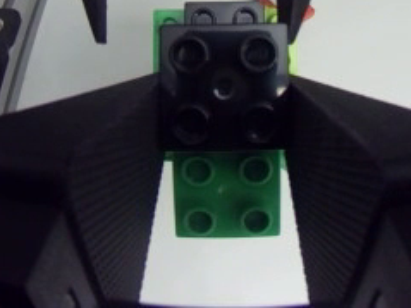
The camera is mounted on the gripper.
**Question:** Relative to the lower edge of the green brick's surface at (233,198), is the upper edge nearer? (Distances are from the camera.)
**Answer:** yes

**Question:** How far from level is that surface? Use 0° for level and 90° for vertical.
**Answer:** 35 degrees

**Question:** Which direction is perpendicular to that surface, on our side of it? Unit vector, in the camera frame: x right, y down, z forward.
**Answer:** (-0.01, 0.23, -0.97)

